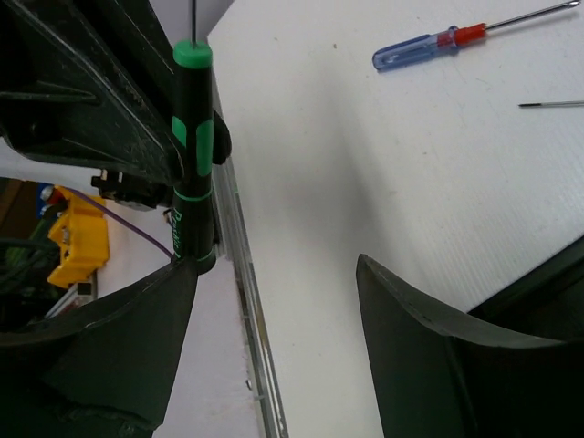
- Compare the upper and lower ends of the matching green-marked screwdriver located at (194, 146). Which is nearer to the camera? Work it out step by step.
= Ends: upper (195, 1); lower (194, 273)
Axis, lower to upper (right, down, forward): [0.19, -0.72, -0.66]
Result: the upper end
